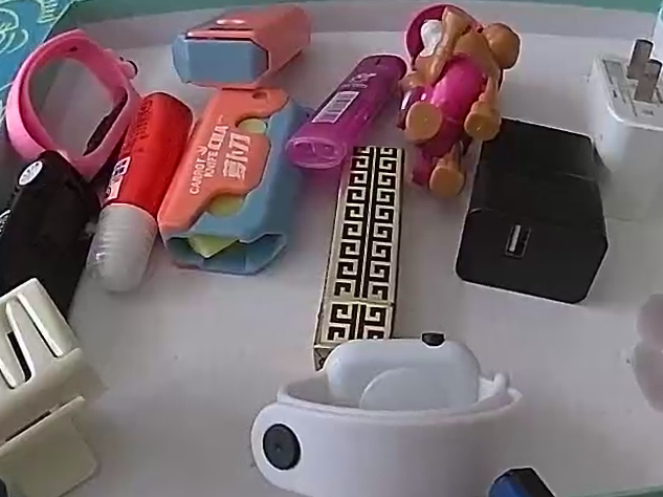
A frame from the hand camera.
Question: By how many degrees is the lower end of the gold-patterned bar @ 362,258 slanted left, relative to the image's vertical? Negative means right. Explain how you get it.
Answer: Ends: lower 343,372; upper 378,144
Result: 9

